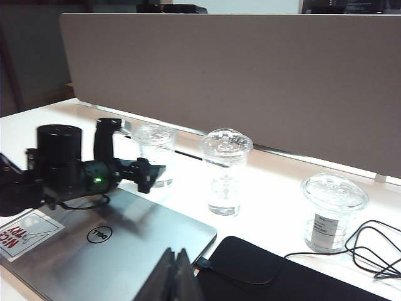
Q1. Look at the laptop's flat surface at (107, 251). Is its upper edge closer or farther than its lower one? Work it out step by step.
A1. Normal (right, down, forward): x=-0.02, y=-0.90, z=-0.44
Result: farther

